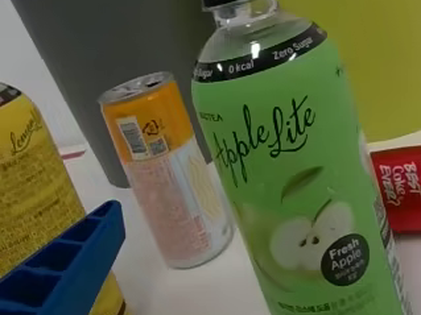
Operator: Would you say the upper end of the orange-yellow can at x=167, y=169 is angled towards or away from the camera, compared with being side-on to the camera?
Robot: Towards
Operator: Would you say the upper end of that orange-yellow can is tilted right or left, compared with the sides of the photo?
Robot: Left
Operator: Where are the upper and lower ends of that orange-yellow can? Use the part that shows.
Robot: x=132, y=79 and x=203, y=262
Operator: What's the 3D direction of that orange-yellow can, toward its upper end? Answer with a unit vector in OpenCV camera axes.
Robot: (-0.32, -0.87, -0.37)
